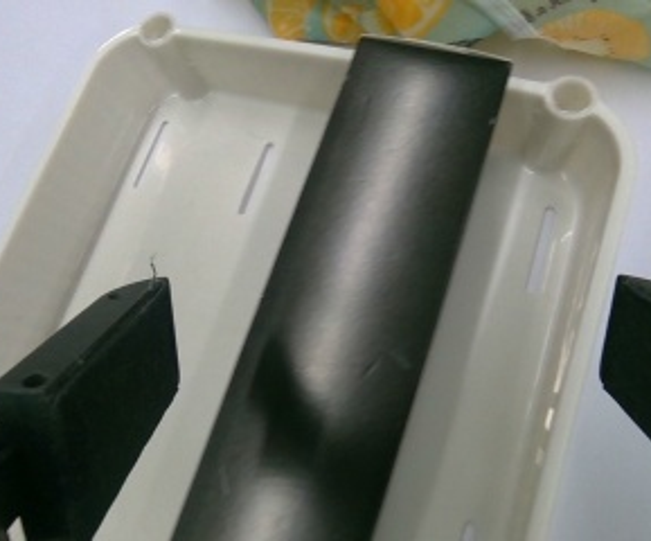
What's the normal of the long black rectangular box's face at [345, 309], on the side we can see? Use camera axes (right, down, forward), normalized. x=-0.19, y=-0.25, z=-0.95
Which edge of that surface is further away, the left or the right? the left edge
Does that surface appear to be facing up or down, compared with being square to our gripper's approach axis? up
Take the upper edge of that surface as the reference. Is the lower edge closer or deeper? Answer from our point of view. closer
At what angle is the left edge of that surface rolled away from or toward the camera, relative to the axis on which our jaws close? 10° away from the camera
